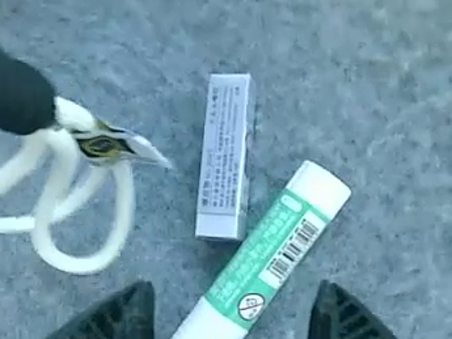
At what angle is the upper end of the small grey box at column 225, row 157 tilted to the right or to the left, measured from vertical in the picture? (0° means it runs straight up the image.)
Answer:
Right by 4 degrees
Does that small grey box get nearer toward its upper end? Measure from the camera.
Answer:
No
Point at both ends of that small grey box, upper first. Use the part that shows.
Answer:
column 231, row 72 and column 219, row 240
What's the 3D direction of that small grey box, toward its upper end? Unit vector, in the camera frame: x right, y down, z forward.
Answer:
(0.07, -0.98, 0.20)
